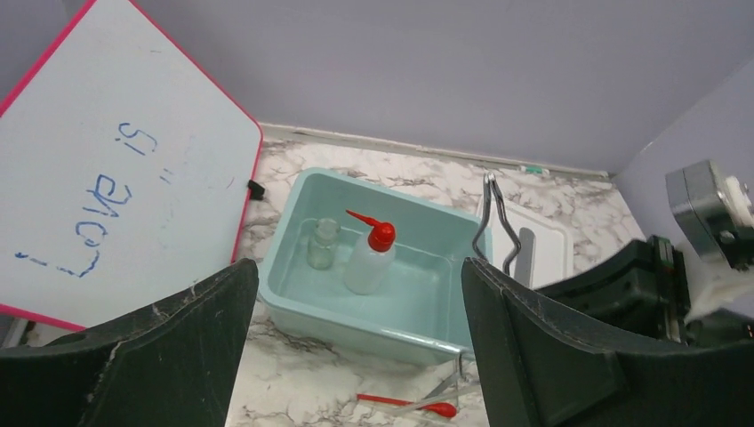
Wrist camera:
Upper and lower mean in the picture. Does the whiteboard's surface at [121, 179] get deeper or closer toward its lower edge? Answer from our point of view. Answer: closer
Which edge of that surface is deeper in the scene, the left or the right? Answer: right
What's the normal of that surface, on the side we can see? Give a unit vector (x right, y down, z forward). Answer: (0.89, -0.25, -0.37)
